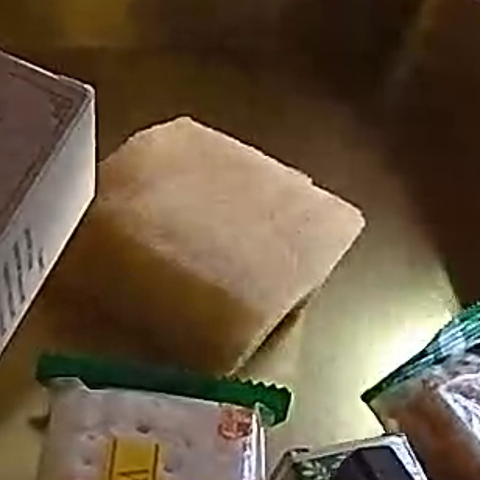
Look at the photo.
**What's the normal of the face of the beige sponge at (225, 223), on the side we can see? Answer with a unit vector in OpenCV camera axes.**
(0.29, -0.67, -0.69)

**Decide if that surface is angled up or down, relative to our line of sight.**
Up

